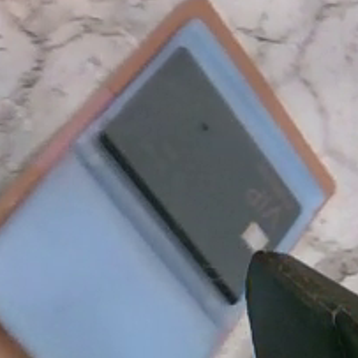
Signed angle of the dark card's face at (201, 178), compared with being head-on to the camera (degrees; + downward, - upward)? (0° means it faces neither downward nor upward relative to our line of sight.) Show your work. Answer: Normal (right, down, forward): (0.61, -0.08, -0.79)
Result: -6
